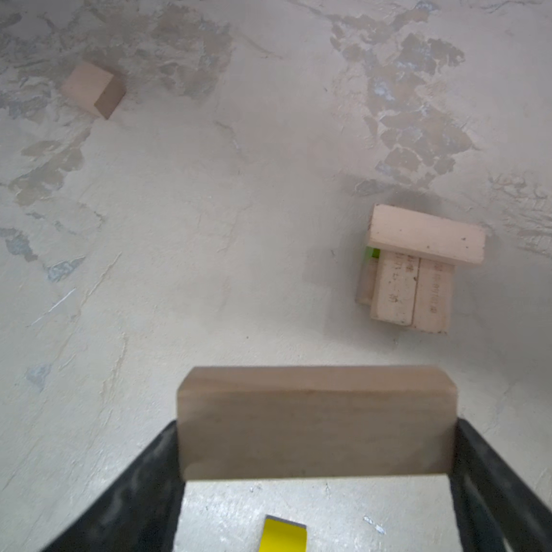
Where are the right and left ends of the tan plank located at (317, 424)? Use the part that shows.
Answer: (462, 423) and (173, 425)
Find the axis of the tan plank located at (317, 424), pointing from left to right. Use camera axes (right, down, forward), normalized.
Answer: (1.00, 0.01, -0.09)
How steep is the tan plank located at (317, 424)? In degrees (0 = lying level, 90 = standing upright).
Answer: 2 degrees.
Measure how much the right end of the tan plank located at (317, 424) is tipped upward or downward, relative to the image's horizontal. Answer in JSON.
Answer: {"direction": "up", "degrees": 1}
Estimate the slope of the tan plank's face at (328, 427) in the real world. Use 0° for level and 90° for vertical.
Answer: 18 degrees.
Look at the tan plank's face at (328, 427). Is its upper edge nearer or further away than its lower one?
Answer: Nearer.
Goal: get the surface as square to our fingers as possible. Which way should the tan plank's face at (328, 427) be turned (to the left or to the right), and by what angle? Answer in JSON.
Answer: {"turn": "left", "degrees": 2}
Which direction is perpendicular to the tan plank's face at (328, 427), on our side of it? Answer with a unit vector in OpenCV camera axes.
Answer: (-0.08, 0.15, -0.99)
